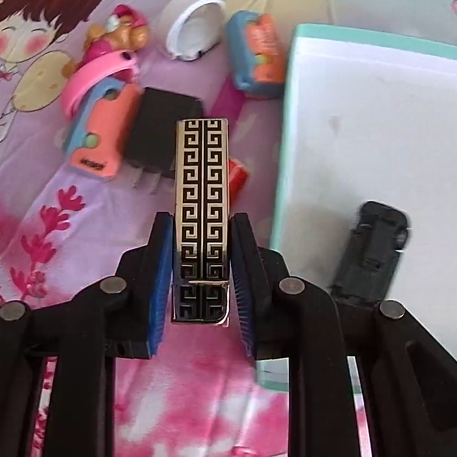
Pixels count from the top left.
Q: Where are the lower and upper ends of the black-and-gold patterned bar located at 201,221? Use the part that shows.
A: 199,324 and 203,117
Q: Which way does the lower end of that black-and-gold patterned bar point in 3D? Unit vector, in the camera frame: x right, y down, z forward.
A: x=0.00, y=0.99, z=-0.11
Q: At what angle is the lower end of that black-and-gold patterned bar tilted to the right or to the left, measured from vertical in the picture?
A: left by 1 deg
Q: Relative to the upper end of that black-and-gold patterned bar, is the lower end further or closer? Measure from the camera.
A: closer
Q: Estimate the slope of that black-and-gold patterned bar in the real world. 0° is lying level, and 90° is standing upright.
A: 4 deg
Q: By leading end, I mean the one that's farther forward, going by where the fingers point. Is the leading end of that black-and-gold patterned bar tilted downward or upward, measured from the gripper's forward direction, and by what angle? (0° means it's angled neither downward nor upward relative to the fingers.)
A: up by 53 deg
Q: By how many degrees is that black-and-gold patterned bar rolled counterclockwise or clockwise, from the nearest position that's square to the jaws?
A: CW by 1 deg
